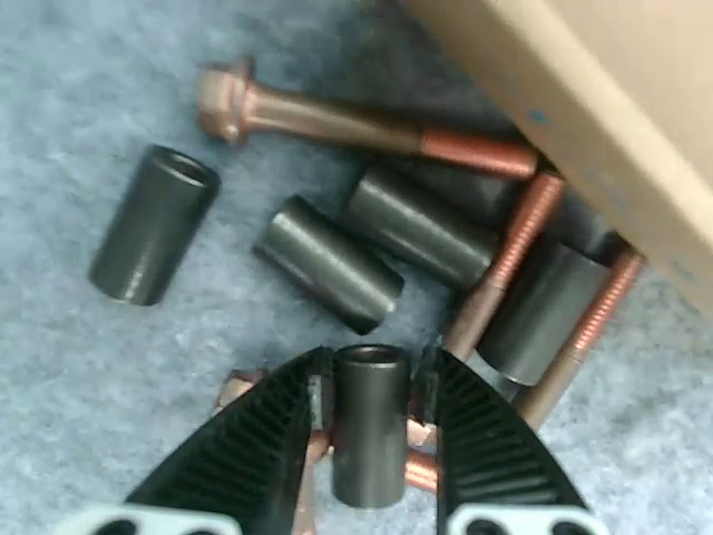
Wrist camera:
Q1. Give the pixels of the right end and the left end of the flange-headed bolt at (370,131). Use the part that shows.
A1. (537,163) and (197,98)

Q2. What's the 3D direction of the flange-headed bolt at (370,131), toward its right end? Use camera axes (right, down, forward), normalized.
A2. [0.98, 0.13, 0.17]

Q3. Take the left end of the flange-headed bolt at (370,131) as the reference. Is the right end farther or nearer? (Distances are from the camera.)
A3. farther

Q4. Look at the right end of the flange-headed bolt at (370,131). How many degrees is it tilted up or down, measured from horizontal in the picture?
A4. 11° down

